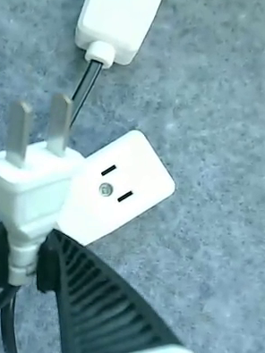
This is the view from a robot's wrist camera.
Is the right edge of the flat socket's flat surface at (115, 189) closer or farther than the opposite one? Farther
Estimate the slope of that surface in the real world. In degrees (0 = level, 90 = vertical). 2°
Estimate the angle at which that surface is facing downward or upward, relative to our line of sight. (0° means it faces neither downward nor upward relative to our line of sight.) Up by 6°
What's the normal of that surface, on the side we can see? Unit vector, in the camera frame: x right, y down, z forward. (0.25, -0.13, -0.96)
